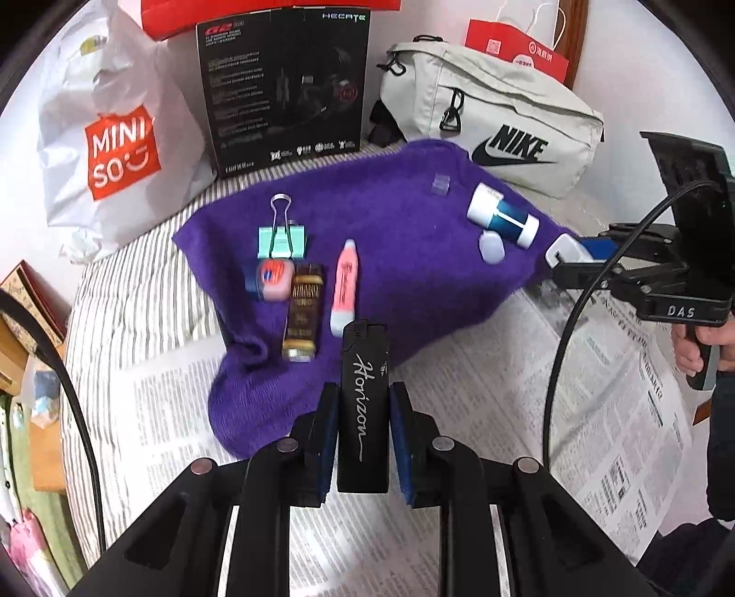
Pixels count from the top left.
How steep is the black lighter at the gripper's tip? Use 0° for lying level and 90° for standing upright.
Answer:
6 degrees
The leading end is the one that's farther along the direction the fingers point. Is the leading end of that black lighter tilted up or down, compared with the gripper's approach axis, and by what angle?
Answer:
up by 47 degrees
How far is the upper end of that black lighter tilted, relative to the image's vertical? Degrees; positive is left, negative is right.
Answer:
0
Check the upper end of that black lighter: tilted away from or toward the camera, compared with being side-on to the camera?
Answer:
away
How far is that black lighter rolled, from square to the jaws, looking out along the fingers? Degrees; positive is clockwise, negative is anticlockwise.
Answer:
0
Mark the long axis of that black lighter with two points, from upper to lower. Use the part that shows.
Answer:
column 362, row 319 and column 363, row 493
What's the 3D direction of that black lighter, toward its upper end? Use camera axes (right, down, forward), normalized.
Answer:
[-0.01, -0.85, 0.53]
